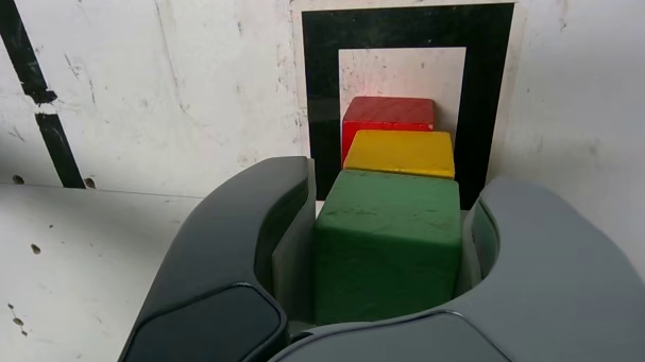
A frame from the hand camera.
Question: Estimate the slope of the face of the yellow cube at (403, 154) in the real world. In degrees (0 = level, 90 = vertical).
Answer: 88°.

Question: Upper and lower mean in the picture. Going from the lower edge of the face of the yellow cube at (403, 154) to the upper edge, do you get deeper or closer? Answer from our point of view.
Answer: Deeper.

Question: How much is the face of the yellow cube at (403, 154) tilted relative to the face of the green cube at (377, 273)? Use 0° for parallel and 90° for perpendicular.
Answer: 84°.

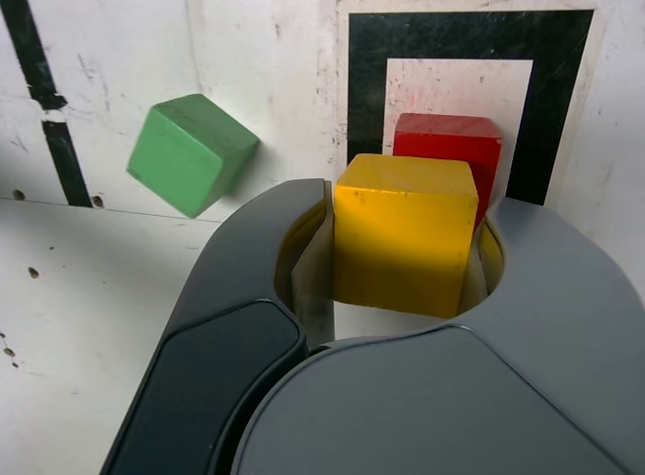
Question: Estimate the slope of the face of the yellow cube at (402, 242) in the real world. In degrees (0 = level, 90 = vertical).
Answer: 6°.

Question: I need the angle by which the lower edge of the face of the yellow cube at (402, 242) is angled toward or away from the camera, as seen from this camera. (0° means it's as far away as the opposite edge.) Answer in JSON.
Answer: {"direction": "away", "degrees": 21}

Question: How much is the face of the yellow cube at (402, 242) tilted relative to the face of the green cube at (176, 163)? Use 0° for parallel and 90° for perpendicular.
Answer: 7°.

